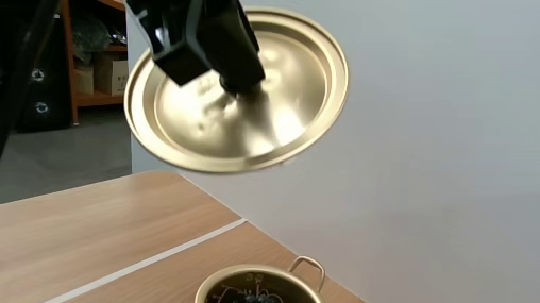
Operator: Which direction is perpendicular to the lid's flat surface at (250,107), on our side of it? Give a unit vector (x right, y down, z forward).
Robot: [-0.17, -0.59, -0.79]
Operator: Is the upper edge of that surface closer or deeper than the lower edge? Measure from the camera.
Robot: Deeper
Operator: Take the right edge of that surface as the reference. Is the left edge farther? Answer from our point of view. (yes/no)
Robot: Yes
